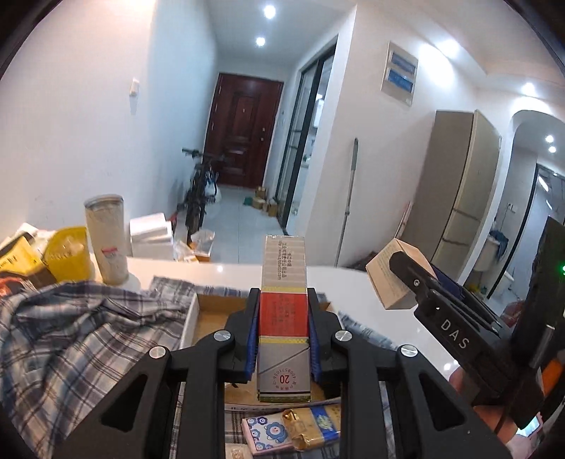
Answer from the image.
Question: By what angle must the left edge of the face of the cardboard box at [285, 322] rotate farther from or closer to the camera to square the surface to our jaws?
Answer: turn it farther from the camera by 2°

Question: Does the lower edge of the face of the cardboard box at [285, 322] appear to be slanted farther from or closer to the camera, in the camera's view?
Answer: closer

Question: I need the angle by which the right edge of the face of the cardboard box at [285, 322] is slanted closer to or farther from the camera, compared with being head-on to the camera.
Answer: farther by 4°

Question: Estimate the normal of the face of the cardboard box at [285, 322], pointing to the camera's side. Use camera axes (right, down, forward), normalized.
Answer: [0.05, -0.62, -0.78]

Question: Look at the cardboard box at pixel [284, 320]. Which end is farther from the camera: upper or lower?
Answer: upper

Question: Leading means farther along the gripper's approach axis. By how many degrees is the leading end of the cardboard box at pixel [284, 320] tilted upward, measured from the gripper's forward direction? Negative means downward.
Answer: 39

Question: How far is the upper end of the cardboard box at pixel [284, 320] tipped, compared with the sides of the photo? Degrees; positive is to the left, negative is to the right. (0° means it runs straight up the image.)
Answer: 0

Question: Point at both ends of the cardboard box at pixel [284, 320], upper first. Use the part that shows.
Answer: [284, 236] and [283, 402]

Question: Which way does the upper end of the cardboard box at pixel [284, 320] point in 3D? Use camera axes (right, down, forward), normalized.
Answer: [0.01, -0.79, 0.62]

